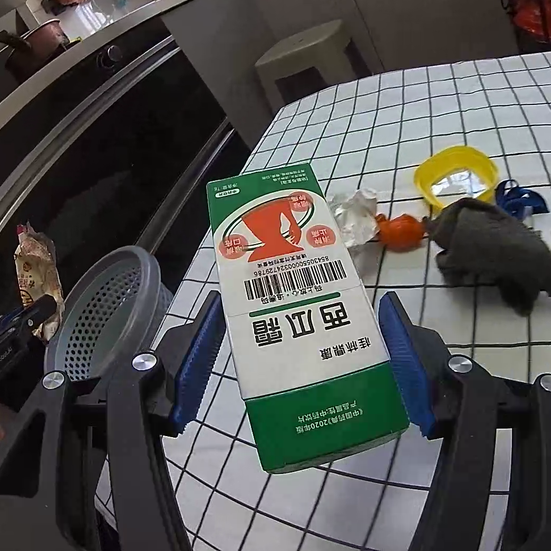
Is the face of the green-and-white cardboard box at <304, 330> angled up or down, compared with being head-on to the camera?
Up.
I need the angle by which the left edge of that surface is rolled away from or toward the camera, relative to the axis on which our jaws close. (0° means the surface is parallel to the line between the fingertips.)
1° toward.
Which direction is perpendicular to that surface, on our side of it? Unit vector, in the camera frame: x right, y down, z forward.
[-0.05, -0.46, -0.88]
